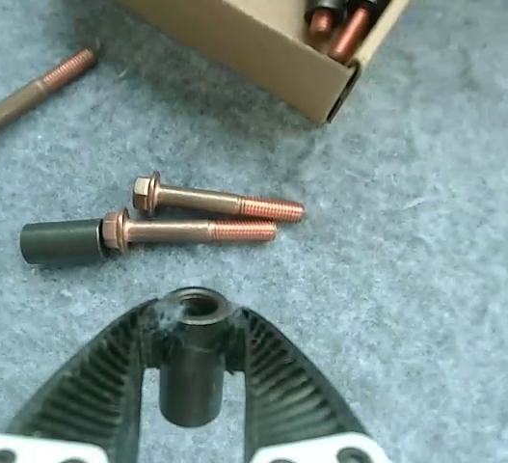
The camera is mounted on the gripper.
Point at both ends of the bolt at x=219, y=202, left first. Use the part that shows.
x=133, y=190 and x=303, y=214
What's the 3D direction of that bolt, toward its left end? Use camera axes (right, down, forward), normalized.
(-0.98, -0.14, -0.11)
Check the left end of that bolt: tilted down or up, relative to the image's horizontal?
Up
